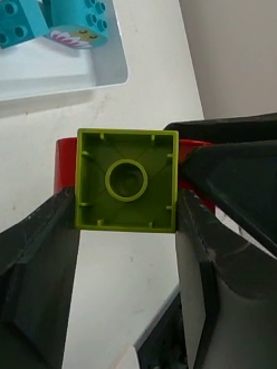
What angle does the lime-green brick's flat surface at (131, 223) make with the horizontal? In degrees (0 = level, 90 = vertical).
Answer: 66 deg
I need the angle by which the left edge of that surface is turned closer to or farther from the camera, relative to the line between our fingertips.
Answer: 2 deg farther
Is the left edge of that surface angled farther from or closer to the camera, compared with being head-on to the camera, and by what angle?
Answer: 5 deg farther
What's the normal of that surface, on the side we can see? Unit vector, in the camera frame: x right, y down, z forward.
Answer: (-0.07, -0.01, -1.00)
